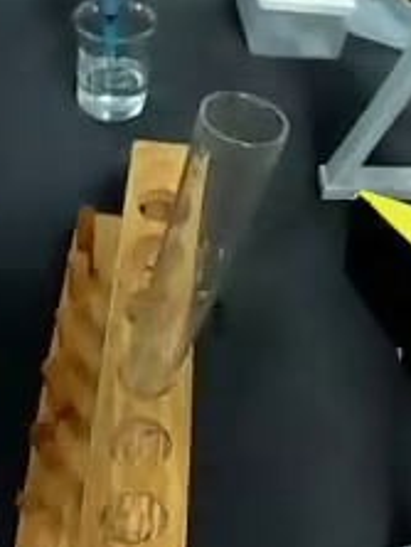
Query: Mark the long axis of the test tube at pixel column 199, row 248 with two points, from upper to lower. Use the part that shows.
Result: column 253, row 95 and column 138, row 396
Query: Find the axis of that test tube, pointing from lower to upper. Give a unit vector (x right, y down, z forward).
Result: x=0.23, y=-0.59, z=-0.77
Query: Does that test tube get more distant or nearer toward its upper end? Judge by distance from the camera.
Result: nearer
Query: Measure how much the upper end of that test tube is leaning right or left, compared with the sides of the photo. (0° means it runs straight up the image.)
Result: 21° right
